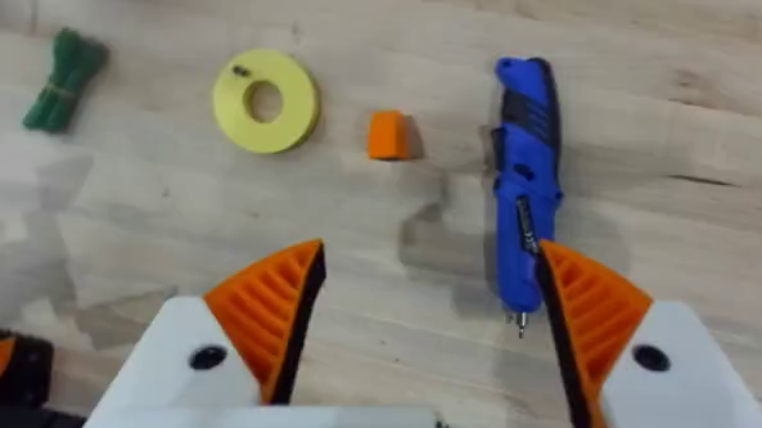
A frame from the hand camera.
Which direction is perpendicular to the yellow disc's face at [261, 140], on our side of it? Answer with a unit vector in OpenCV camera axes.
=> x=-0.16, y=0.09, z=-0.98
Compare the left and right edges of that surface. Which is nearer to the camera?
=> Right
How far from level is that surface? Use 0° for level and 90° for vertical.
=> 0°
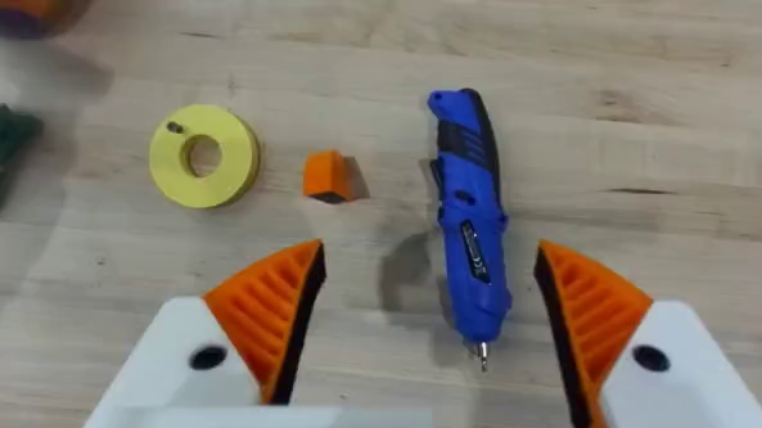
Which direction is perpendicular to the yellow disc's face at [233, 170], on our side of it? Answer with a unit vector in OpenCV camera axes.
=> x=-0.11, y=-0.05, z=-0.99
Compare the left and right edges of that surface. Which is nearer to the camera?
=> Right
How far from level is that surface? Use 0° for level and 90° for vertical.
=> 0°
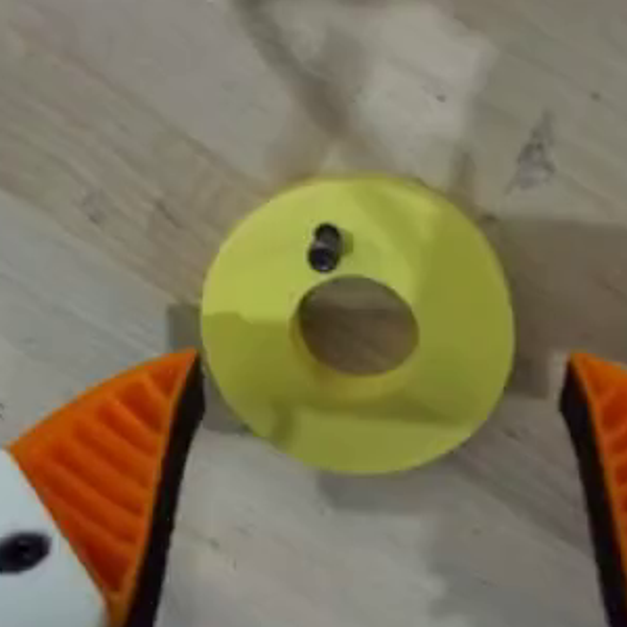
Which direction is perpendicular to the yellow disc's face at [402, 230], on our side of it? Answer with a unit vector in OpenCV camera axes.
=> x=-0.18, y=0.32, z=-0.93
